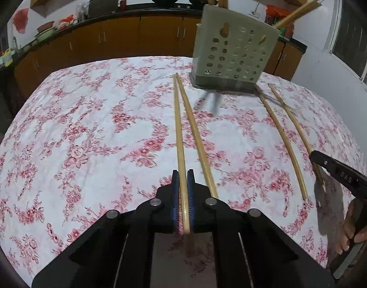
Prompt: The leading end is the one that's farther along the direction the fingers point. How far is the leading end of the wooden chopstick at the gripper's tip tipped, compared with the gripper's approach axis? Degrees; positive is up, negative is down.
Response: 34

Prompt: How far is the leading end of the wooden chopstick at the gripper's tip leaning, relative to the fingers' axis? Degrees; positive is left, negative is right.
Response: 5

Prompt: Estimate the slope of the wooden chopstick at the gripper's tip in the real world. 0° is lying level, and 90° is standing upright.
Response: 3°

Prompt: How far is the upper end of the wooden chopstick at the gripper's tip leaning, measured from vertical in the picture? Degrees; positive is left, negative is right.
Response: 5

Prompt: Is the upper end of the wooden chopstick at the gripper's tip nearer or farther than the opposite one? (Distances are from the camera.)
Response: Farther

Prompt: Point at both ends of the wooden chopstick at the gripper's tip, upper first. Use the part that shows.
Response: (174, 75) and (187, 234)

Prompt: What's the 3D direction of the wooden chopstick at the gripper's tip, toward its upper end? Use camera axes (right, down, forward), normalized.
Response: (-0.08, -0.78, 0.63)

